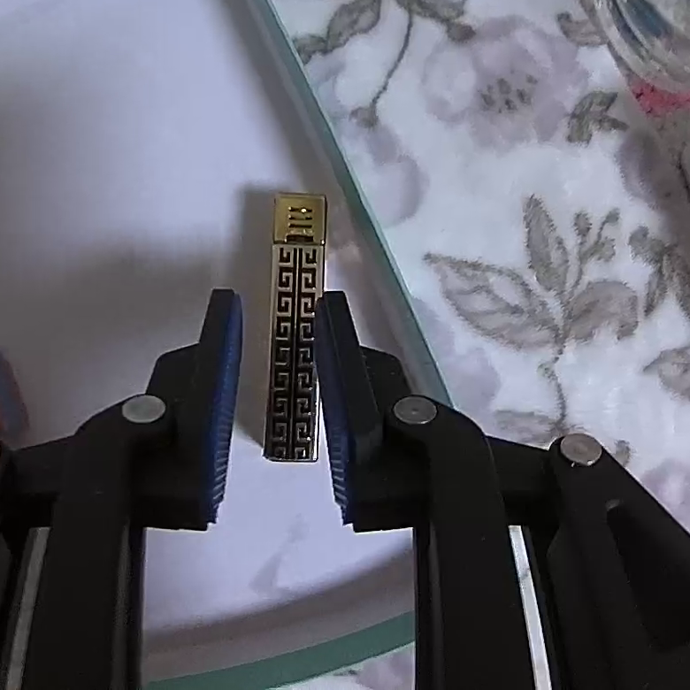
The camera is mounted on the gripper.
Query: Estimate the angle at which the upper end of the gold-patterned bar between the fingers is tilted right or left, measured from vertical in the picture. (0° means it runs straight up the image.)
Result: 2° right
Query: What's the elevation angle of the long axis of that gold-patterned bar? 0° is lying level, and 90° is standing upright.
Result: 1°
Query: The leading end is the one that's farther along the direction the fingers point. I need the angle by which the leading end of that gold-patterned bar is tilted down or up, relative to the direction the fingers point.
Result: 53° up
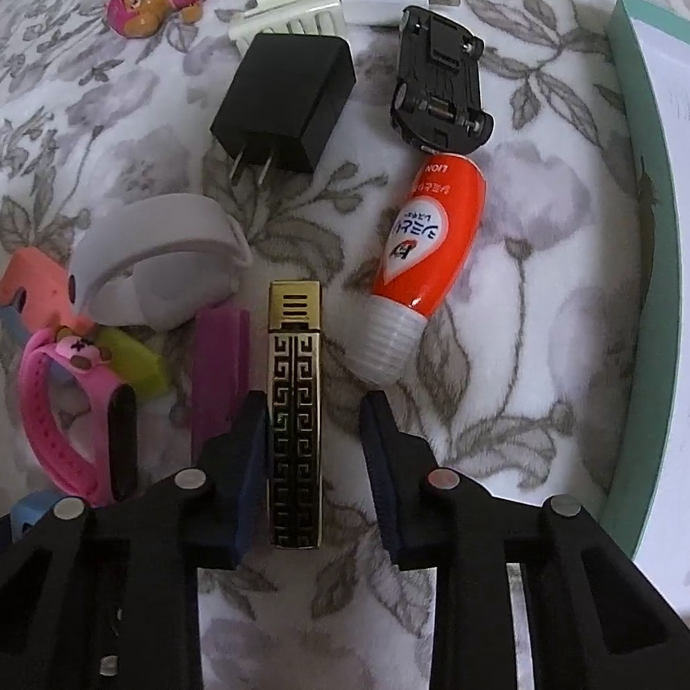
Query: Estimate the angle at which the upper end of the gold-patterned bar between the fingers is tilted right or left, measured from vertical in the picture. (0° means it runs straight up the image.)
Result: 0°
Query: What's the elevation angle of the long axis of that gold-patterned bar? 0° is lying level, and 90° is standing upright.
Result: 3°
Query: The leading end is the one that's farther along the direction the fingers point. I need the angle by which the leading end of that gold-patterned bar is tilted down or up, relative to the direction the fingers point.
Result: 63° up
